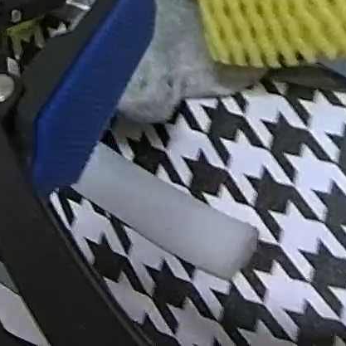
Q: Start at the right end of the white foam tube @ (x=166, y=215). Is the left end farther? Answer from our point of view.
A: yes
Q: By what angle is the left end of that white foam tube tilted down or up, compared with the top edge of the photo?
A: up by 30 degrees
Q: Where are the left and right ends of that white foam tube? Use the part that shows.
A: (x=86, y=163) and (x=251, y=258)
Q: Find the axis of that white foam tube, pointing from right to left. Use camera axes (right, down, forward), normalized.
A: [-0.79, -0.44, 0.42]
